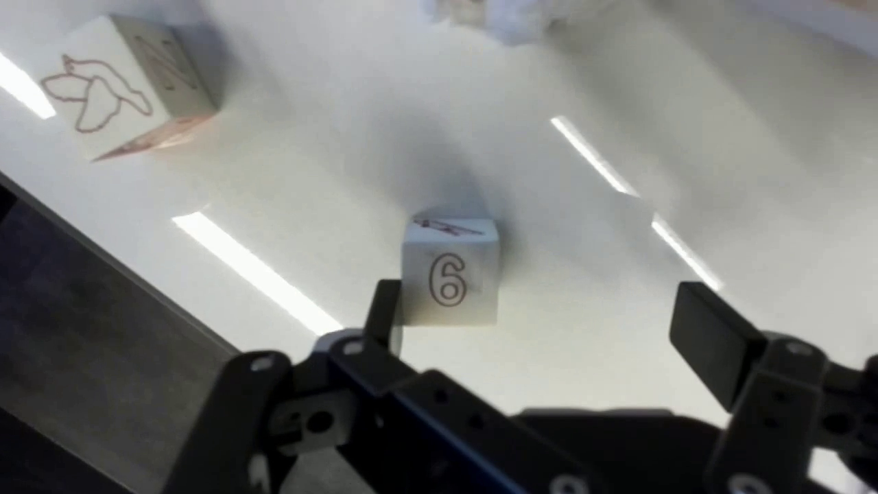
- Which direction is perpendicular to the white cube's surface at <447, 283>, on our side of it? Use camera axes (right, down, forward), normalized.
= [0.03, 0.22, -0.97]
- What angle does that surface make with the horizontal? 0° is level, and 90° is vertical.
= 6 degrees
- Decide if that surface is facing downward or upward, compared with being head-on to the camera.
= downward
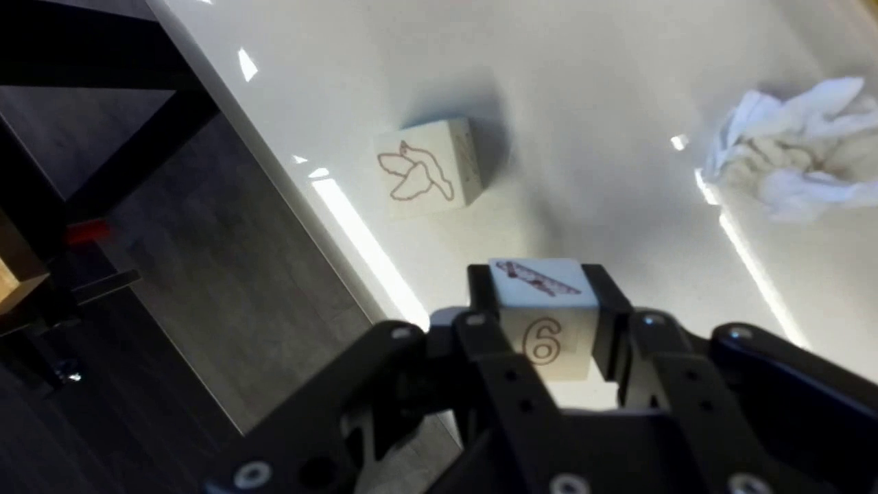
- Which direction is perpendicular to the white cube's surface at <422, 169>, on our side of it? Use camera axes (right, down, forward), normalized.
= [-0.24, 0.28, -0.93]
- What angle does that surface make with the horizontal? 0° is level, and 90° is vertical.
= 1 degree
